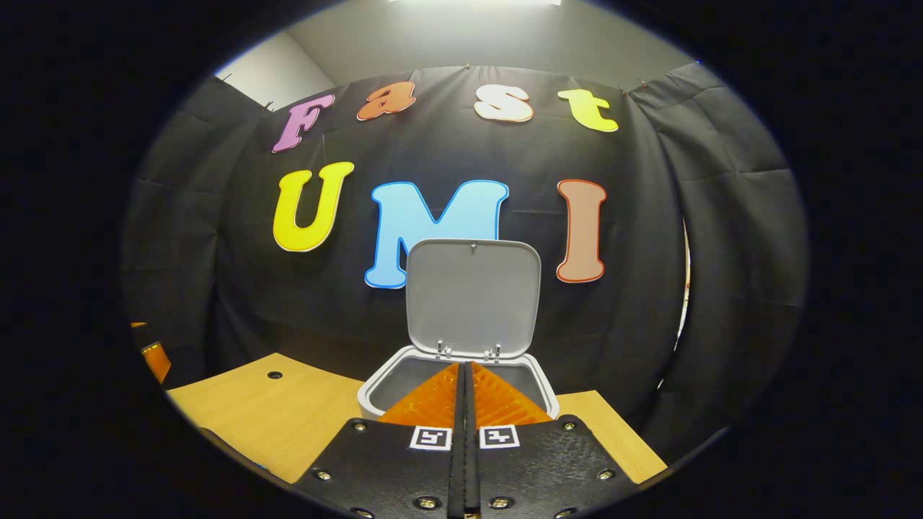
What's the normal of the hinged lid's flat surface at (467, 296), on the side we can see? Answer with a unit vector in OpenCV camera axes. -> (-0.10, 0.12, -0.99)
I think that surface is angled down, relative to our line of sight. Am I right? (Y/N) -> Y
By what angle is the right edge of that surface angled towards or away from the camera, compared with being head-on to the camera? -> towards by 5 degrees
